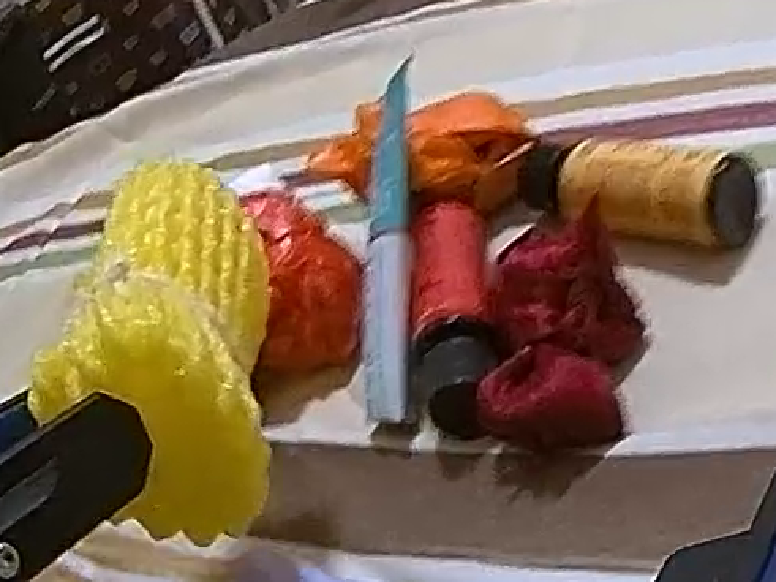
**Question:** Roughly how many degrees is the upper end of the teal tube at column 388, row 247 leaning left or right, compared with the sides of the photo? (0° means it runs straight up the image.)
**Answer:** right by 2 deg

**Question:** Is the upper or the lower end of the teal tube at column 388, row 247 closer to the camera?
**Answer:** lower

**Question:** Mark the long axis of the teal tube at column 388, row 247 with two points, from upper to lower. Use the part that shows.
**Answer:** column 400, row 62 and column 390, row 432

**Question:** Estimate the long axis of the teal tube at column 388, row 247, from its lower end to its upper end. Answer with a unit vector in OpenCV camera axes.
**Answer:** [0.02, -0.96, 0.29]

